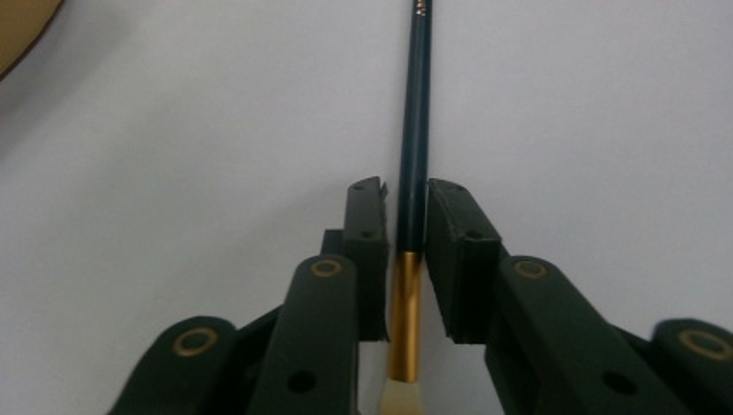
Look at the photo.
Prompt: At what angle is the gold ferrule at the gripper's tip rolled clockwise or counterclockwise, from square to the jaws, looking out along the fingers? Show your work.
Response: Ends: upper (407, 252); lower (403, 380)
Axis, lower to upper (right, down, forward): x=0.05, y=-0.98, z=0.18
Fingers: x=0.00, y=-0.30, z=0.95
Result: CW by 3°

